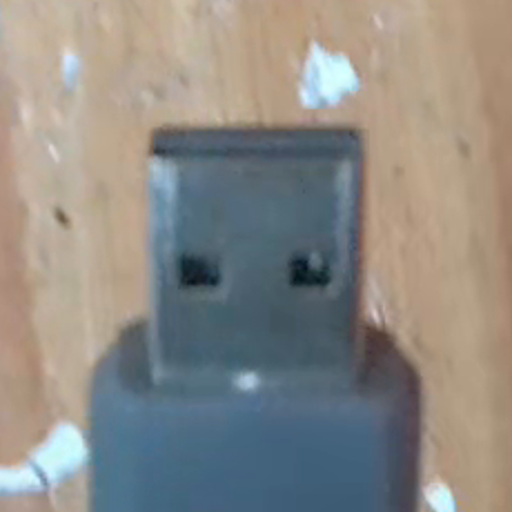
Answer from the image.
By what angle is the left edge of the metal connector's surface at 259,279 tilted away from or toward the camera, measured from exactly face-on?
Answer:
toward the camera by 3 degrees
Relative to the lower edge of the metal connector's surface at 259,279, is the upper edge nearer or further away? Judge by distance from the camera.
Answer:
nearer
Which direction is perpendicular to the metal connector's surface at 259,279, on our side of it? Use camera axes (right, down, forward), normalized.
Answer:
x=0.05, y=0.35, z=-0.94
